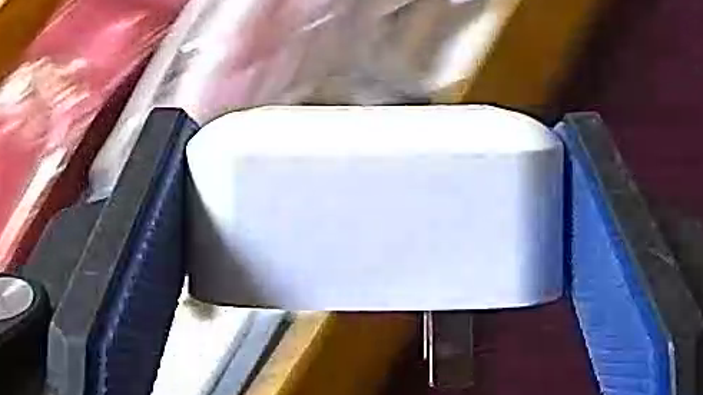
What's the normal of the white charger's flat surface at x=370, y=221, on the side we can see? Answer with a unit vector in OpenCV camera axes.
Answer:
x=-0.02, y=0.21, z=-0.98
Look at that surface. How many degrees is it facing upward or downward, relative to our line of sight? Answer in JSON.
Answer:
{"direction": "down", "degrees": 14}
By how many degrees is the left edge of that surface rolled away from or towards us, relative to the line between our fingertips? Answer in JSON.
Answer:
{"direction": "none", "degrees": 0}
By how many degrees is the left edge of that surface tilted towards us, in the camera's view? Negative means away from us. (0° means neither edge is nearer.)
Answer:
0
